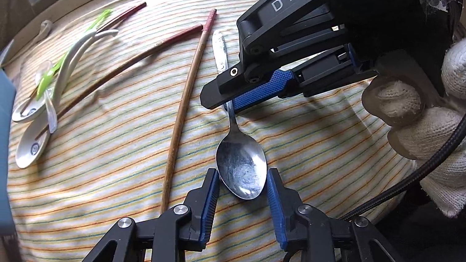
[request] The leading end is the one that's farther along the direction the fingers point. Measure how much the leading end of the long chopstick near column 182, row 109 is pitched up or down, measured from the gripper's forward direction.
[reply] Up by 51°
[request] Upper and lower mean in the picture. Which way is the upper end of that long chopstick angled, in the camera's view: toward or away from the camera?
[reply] Away
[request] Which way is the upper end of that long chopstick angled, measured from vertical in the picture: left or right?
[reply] Right
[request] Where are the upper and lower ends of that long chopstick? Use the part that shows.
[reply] column 215, row 9 and column 163, row 213
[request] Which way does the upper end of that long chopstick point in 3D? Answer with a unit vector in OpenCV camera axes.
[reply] [0.11, -0.92, 0.37]
